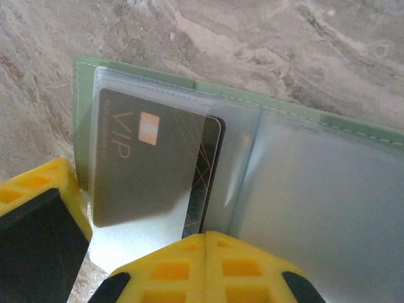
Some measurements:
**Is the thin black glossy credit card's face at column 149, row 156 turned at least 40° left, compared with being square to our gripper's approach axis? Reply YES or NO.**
NO

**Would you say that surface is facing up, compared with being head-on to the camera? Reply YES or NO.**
NO

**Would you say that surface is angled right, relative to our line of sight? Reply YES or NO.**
NO

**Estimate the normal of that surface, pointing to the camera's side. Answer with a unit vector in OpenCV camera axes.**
[-0.43, 0.18, -0.89]

